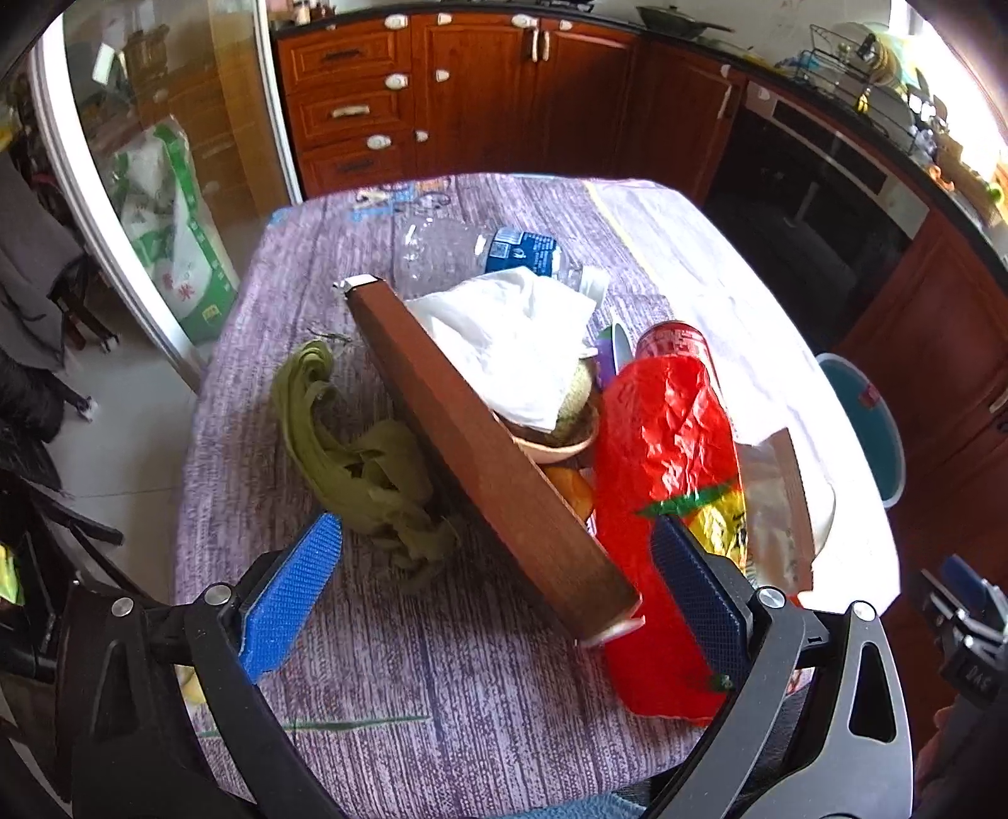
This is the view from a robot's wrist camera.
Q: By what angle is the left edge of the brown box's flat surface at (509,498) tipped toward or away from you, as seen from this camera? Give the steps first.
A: Normal (right, down, forward): (-0.02, -0.48, -0.88)
Result: Away by 1°.
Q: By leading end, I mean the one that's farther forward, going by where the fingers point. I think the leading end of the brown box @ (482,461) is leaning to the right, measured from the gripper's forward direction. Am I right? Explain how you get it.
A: Ends: upper (357,287); lower (614,628)
Axis, lower to upper (right, down, forward): (-0.59, -0.70, 0.41)
Fingers: (-0.04, -0.26, 0.96)
Result: No.
